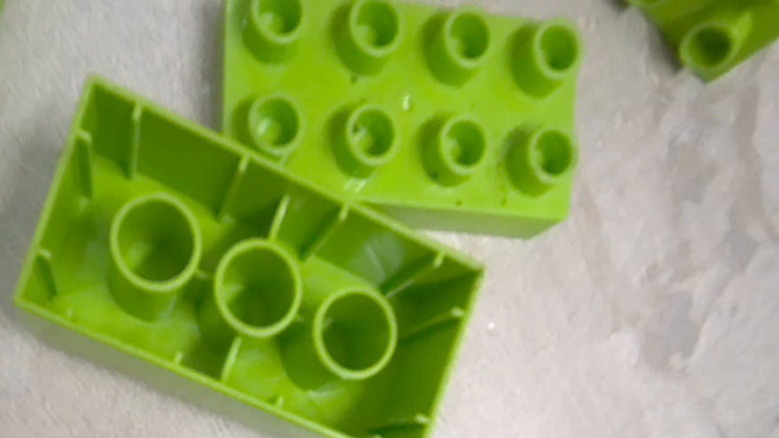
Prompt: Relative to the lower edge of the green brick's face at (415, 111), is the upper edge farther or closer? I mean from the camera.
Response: farther

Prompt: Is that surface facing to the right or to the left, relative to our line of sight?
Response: to the right

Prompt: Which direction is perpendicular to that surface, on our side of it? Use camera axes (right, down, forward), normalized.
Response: [0.40, -0.36, -0.84]

